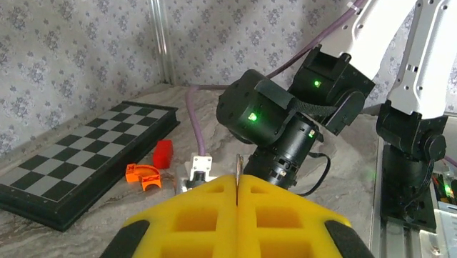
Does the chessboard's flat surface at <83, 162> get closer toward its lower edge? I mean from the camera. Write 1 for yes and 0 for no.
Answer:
1
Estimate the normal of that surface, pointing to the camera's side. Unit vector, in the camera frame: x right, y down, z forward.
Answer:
x=-0.06, y=-0.85, z=-0.52
